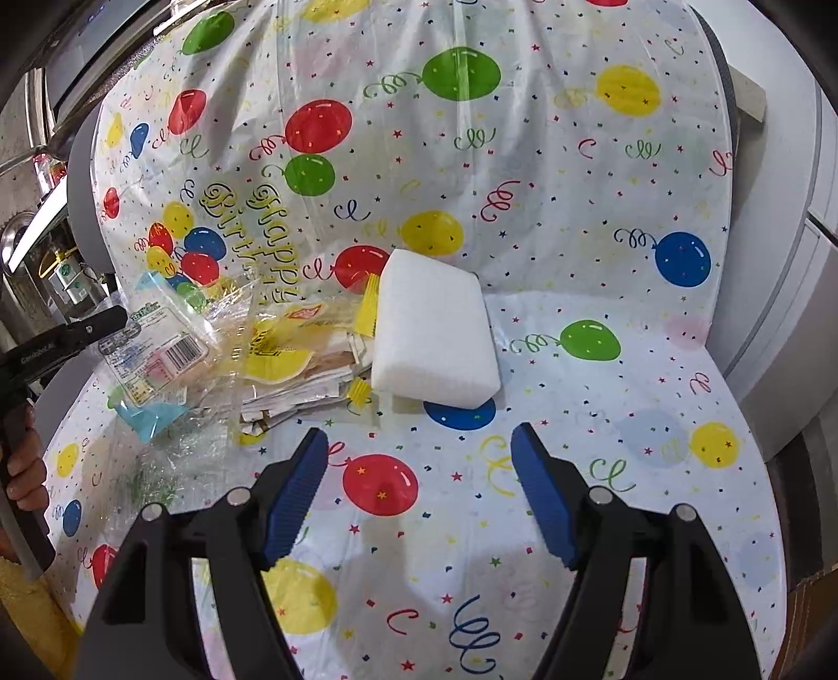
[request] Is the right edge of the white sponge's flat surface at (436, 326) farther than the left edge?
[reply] Yes.
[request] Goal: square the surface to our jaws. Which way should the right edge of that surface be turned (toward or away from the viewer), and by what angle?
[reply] Turn it toward the viewer by 18 deg.
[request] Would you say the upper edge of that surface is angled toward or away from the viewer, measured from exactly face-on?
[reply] Away from the viewer.
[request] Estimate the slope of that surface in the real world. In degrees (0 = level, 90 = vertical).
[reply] 25 deg.
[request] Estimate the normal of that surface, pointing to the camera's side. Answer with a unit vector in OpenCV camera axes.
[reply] x=0.31, y=-0.53, z=-0.79
